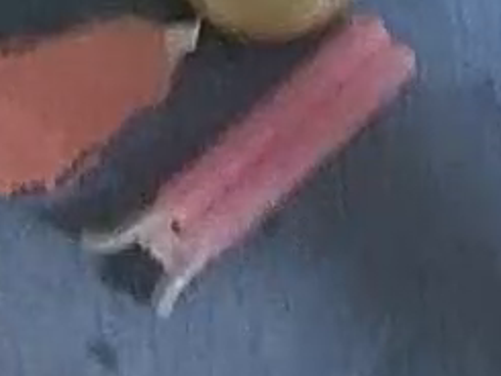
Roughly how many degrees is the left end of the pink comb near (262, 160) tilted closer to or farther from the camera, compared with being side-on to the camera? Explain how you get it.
Ends: left (125, 280); right (392, 31)
Axis, right to left (right, down, forward): [-0.69, 0.71, -0.13]
Result: 9 deg closer
